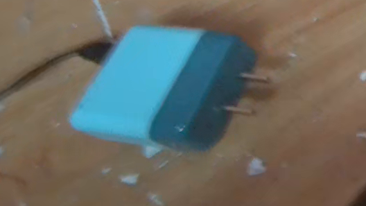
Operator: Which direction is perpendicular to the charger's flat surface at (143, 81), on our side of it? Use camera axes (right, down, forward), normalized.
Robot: x=-0.51, y=-0.28, z=-0.81
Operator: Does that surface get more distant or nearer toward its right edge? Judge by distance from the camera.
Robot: Nearer.
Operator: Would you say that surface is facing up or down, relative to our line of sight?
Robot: Up.
